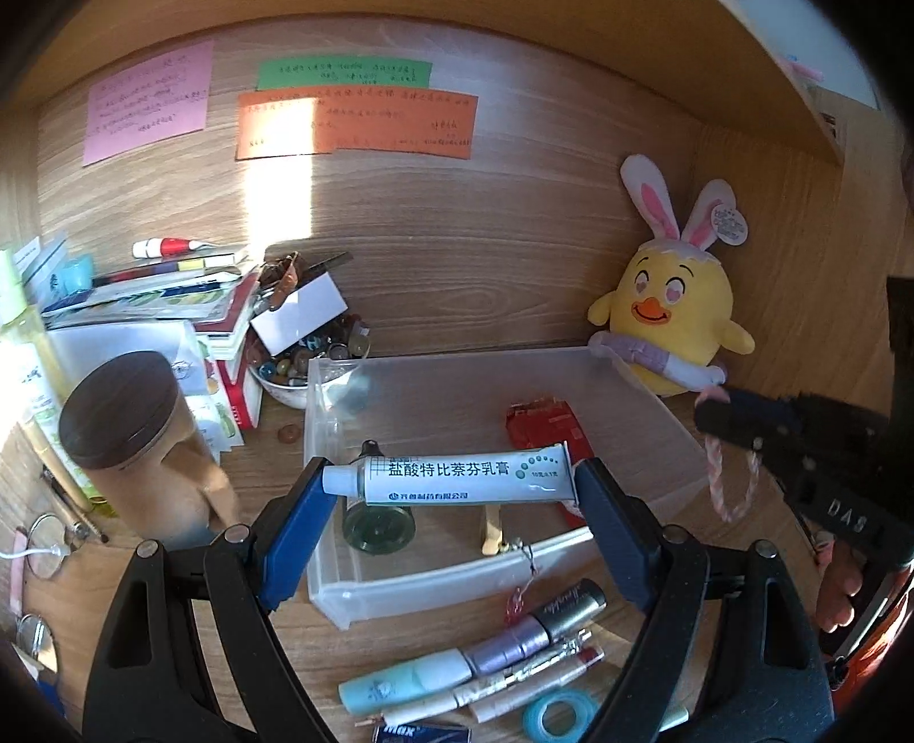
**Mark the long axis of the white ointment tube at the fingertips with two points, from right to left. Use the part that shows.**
(575, 472) and (321, 480)

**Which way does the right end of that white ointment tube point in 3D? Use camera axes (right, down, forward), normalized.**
[0.99, -0.01, 0.11]

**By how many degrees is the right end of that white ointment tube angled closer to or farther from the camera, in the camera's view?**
5 degrees farther.

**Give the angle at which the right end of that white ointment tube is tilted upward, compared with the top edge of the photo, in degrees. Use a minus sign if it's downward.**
2

